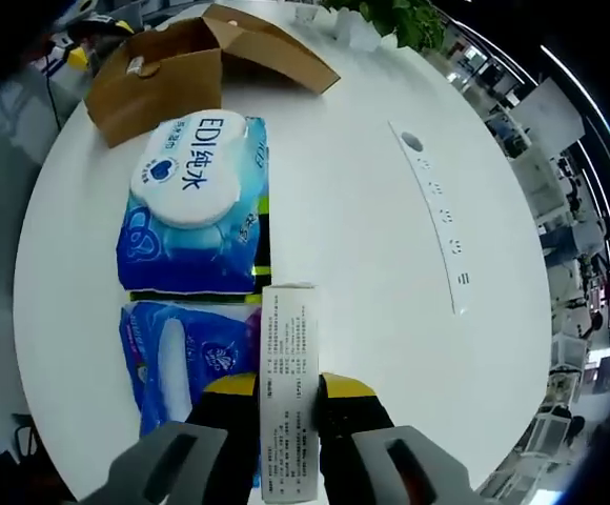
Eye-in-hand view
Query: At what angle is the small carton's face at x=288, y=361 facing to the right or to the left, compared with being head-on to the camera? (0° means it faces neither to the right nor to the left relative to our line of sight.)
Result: to the right by 2 degrees
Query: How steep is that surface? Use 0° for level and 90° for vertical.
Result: 10 degrees
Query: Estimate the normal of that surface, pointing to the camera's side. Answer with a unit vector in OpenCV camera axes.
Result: (0.10, -0.39, -0.92)
